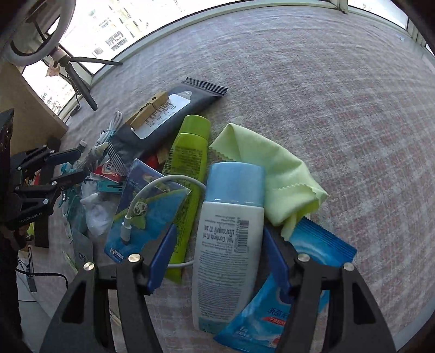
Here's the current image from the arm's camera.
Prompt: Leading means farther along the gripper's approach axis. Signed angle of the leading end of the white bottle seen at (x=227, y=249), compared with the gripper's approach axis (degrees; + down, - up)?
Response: -63

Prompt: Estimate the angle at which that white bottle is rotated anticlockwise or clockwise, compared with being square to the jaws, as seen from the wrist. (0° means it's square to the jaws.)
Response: clockwise by 10 deg

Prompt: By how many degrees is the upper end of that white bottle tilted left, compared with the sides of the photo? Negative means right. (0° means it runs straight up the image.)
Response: -10

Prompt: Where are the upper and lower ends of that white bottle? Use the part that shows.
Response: (x=240, y=162) and (x=211, y=333)

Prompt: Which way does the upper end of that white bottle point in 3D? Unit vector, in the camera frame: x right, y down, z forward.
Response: x=0.15, y=-0.96, z=0.24

